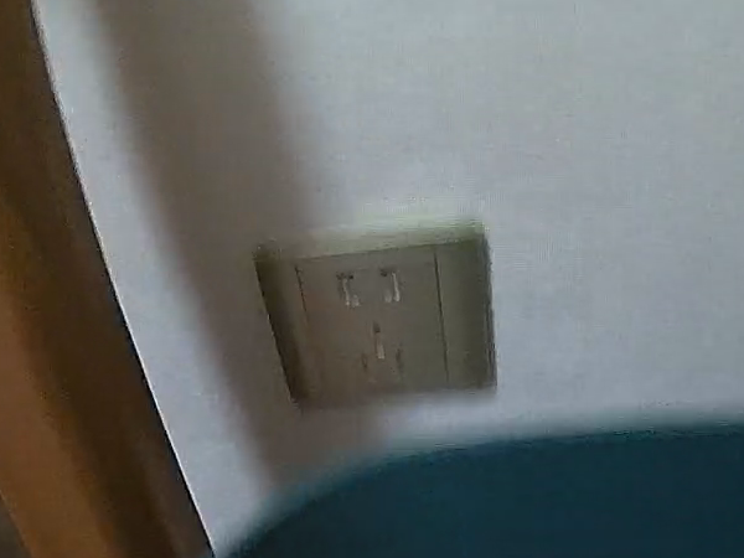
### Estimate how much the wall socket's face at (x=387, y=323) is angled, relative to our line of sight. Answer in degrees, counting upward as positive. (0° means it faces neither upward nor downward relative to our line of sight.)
-38

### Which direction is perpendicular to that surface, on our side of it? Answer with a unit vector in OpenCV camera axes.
(-0.08, 0.57, -0.82)

